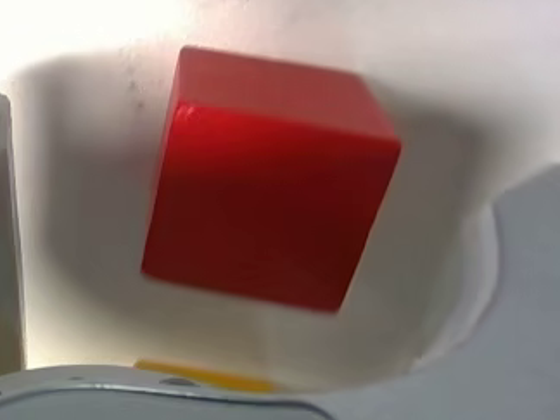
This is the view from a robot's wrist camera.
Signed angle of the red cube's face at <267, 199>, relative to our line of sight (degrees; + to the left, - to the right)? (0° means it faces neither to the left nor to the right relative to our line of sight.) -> -7
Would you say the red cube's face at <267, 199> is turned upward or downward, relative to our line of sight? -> downward
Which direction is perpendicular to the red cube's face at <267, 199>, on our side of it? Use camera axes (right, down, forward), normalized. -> (0.13, 0.46, -0.88)
